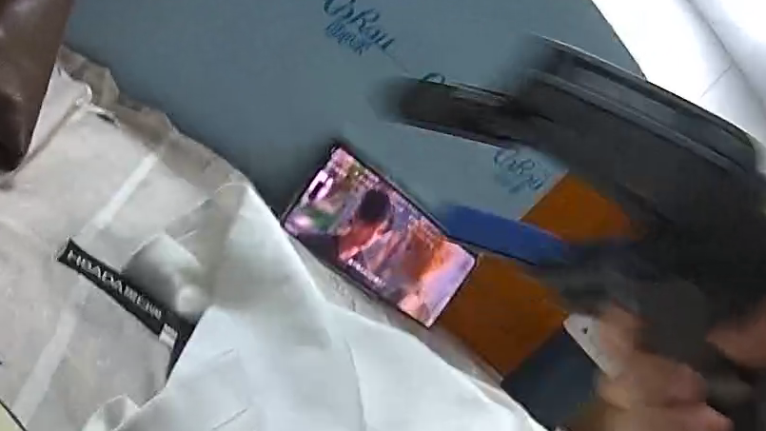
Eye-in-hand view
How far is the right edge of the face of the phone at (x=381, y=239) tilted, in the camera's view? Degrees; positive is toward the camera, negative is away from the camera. -32
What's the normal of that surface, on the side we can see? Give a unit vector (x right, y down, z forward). [0.51, 0.17, -0.84]
